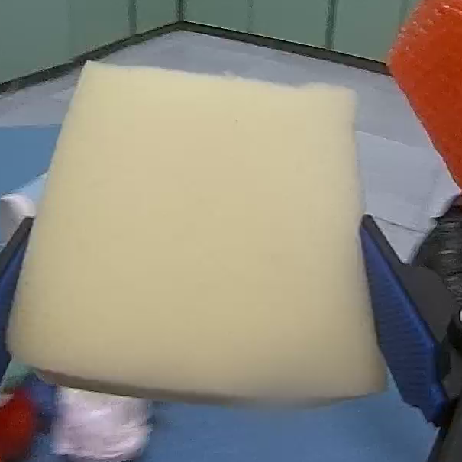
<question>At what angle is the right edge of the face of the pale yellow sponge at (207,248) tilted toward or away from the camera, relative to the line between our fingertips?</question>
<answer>away by 4 deg</answer>
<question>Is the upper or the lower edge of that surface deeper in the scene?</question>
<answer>upper</answer>
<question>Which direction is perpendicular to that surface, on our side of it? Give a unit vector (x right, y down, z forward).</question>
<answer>x=0.14, y=-0.42, z=-0.90</answer>
